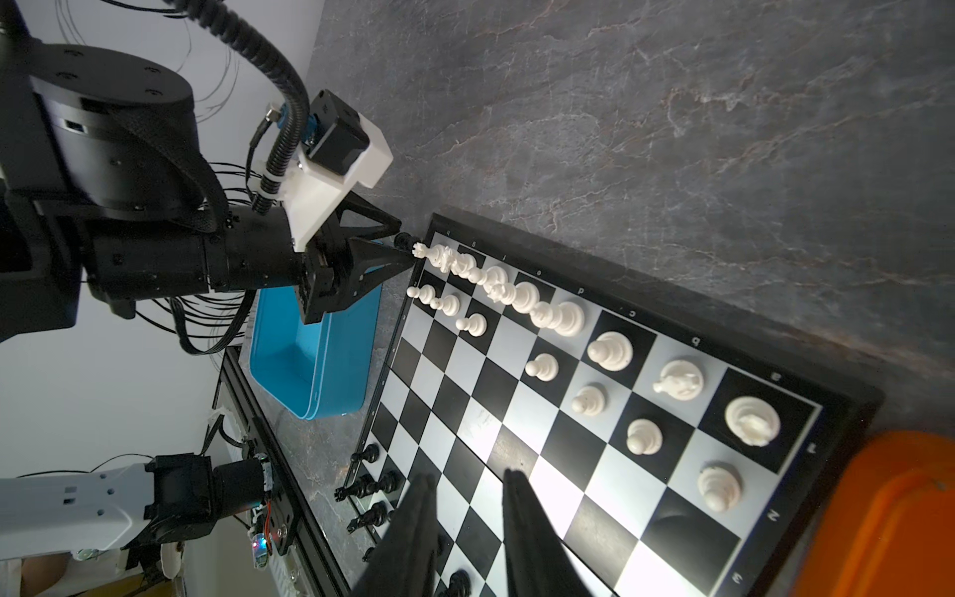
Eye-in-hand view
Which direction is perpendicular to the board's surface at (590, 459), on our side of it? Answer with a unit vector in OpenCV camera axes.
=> (-0.62, -0.10, -0.78)
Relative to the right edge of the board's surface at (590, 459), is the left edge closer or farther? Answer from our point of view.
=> Farther
